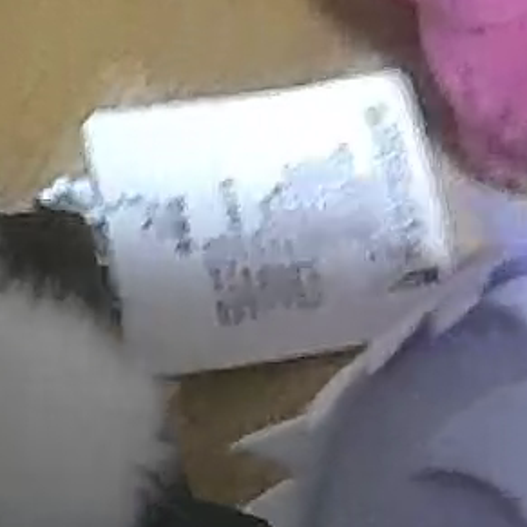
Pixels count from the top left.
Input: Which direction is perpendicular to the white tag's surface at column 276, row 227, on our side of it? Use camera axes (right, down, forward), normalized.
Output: (0.21, -0.33, -0.92)
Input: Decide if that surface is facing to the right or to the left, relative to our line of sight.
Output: right
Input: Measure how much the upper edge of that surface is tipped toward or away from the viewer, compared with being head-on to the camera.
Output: away by 22°
